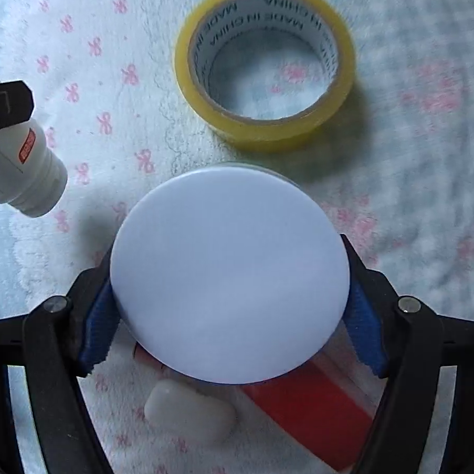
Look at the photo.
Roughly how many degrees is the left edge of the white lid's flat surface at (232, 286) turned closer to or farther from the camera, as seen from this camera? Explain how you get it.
Normal (right, down, forward): (-0.02, 0.10, -0.99)
Result: 2° farther.
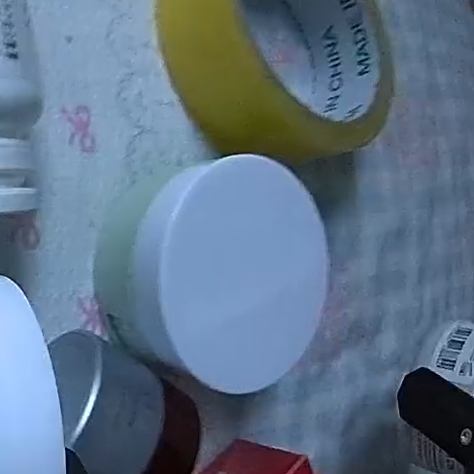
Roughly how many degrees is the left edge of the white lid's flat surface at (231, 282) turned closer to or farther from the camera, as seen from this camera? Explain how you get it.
Normal (right, down, forward): (0.63, -0.04, -0.77)
Result: 39° closer.
